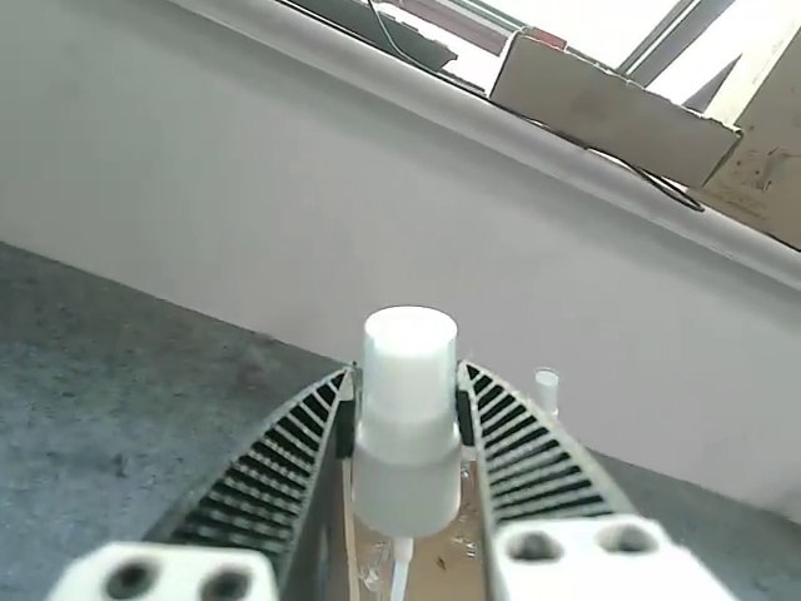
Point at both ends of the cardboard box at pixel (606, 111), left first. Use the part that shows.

(499, 61) and (721, 165)

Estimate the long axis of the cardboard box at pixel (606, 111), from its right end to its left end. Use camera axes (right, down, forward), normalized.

(-0.92, -0.38, -0.09)

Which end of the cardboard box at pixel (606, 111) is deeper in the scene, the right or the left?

The right end

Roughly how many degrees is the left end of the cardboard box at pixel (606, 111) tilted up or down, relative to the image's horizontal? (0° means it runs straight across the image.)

Up by 25 deg

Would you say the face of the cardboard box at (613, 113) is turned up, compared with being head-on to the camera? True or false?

False

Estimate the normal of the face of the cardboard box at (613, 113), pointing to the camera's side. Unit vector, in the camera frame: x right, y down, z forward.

(-0.11, 0.48, -0.87)

